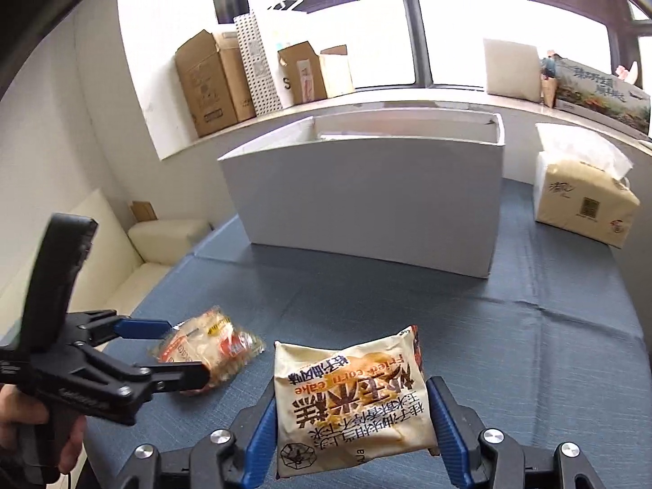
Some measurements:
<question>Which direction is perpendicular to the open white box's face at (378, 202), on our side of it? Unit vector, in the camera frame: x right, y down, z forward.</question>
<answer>[-0.48, 0.57, -0.67]</answer>
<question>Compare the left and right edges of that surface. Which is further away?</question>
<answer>Left</answer>
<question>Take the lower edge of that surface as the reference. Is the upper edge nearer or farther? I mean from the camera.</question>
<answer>Nearer</answer>
